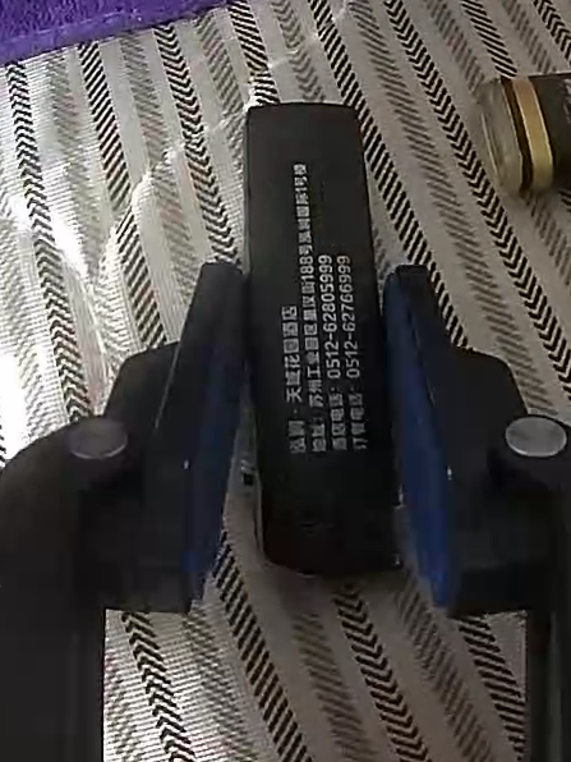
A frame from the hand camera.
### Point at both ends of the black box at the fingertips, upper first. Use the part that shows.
295,102 and 332,580

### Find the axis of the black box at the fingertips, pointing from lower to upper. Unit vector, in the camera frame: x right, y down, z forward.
(-0.06, -0.98, 0.21)

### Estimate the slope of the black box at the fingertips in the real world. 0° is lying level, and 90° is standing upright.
1 degree

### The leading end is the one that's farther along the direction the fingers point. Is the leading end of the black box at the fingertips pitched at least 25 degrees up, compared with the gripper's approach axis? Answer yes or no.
yes

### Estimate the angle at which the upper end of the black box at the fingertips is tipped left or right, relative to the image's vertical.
left by 4 degrees

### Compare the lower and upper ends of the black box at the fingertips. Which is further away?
upper

